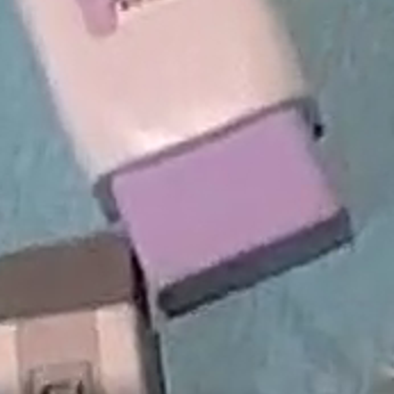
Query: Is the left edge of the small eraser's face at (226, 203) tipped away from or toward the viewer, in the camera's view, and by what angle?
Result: Away from the viewer by 6 deg
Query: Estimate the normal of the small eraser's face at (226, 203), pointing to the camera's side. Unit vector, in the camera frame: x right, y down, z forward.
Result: [-0.13, 0.02, -0.99]
